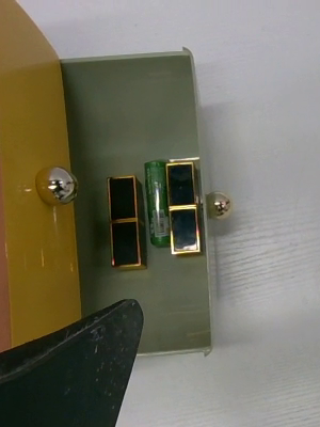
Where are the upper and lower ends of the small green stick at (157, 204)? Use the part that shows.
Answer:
(154, 160) and (160, 247)
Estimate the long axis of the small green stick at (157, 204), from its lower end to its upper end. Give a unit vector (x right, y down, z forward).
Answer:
x=-0.06, y=-0.99, z=0.14
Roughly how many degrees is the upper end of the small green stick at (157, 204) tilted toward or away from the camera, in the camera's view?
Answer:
Away from the camera by 10 deg.
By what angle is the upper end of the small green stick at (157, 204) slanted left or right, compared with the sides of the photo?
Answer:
Left by 4 deg.
